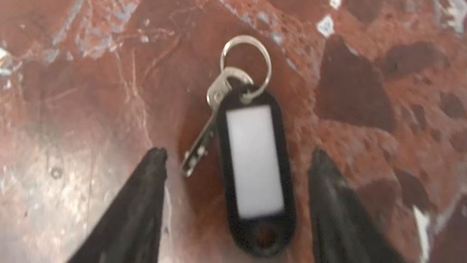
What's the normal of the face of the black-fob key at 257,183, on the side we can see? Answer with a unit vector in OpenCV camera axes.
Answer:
(-0.04, 0.27, -0.96)
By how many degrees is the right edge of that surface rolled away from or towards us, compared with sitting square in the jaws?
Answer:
Towards us by 3°
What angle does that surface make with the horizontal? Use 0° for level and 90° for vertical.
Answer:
3°
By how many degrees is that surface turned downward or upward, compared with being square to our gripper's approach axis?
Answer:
Upward by 35°
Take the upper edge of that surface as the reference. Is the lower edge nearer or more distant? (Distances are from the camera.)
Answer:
More distant
